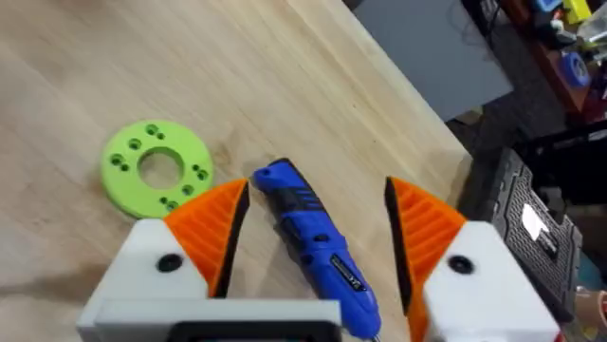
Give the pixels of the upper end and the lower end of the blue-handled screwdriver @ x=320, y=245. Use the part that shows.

x=269, y=162 and x=377, y=339

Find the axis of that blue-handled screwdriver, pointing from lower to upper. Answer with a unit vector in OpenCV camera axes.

(-0.52, -0.85, 0.03)

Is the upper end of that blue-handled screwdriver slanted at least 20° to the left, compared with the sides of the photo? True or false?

true

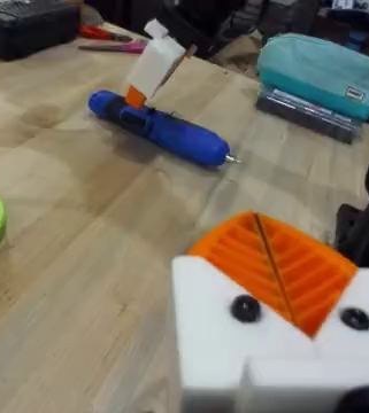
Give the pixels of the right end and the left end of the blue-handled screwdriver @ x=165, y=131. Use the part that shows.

x=238, y=164 and x=89, y=98

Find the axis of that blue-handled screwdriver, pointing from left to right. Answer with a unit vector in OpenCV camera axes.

(0.89, 0.43, -0.18)

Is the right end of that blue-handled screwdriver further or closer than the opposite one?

closer

